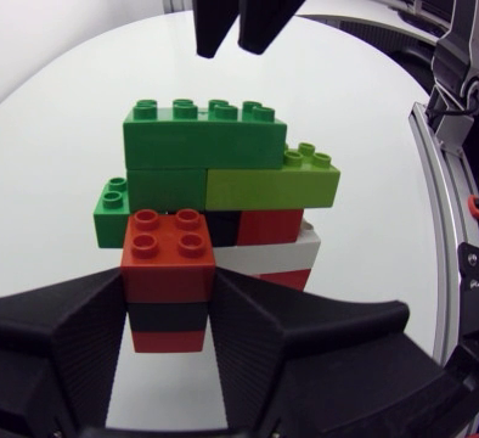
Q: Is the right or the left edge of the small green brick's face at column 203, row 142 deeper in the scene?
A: The right edge
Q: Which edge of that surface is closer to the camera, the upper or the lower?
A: The upper edge
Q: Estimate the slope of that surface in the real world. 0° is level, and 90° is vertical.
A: 64 deg
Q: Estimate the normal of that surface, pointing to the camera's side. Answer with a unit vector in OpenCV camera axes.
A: (0.24, 0.50, -0.83)
